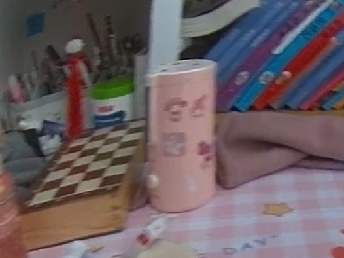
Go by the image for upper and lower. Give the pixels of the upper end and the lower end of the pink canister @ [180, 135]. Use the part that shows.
[183, 60] and [182, 211]
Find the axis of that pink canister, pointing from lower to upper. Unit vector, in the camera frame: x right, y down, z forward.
x=-0.06, y=-0.96, z=-0.28
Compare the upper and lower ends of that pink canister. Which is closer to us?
Upper.
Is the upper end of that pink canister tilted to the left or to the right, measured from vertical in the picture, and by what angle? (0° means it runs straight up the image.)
1 degree right.
